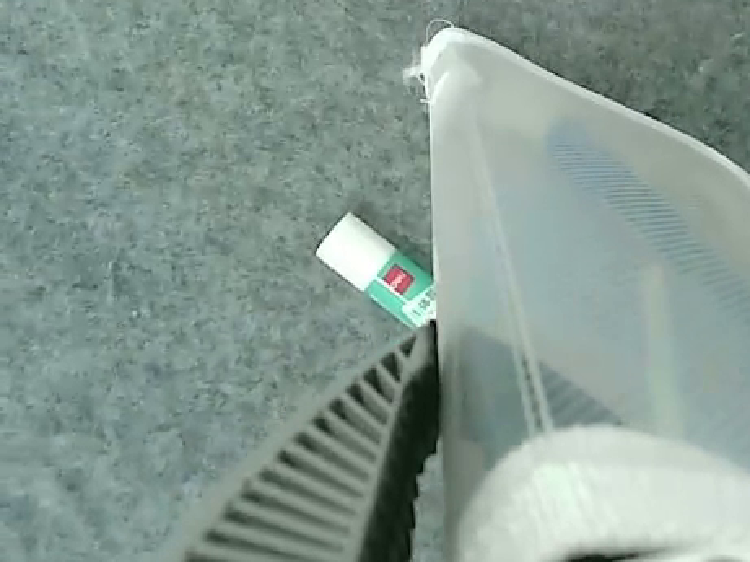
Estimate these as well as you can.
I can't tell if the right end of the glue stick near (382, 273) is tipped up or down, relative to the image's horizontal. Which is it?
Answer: down
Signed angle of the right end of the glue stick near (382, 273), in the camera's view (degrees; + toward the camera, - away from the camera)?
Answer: 5
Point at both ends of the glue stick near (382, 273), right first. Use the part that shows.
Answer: (434, 311) and (327, 234)
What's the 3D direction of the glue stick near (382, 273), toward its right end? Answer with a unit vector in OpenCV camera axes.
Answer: x=0.80, y=0.59, z=-0.08
